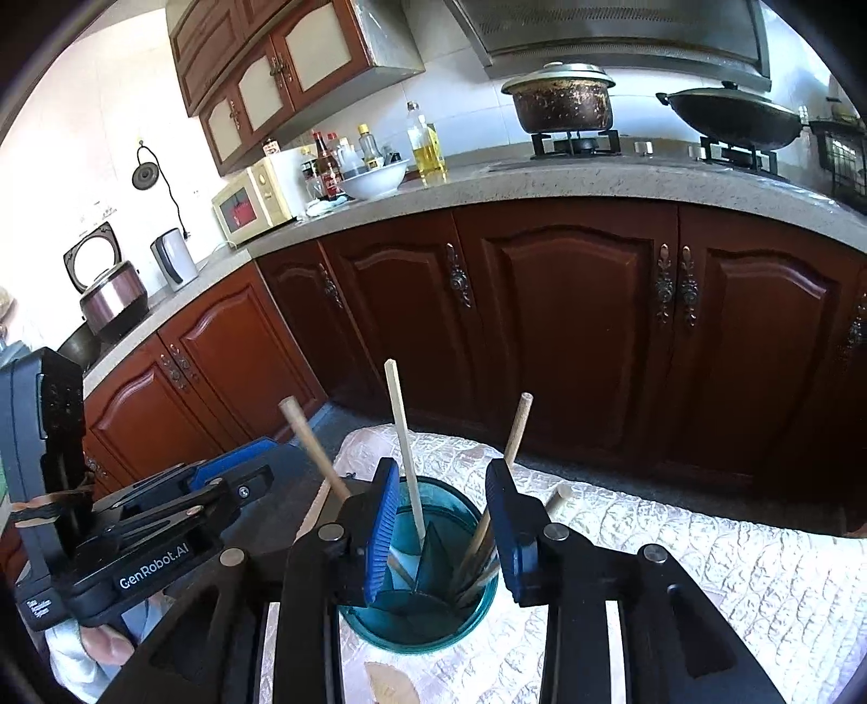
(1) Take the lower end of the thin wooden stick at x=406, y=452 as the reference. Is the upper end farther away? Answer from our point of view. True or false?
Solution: False
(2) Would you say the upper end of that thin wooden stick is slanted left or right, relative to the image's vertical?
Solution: Left
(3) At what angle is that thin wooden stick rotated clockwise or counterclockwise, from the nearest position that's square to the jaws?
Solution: Counterclockwise by 7°
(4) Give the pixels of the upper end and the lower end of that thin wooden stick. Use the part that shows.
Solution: x=390, y=359 and x=424, y=545
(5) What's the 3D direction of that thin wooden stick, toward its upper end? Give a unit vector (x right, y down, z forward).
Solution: (-0.13, -0.97, -0.19)
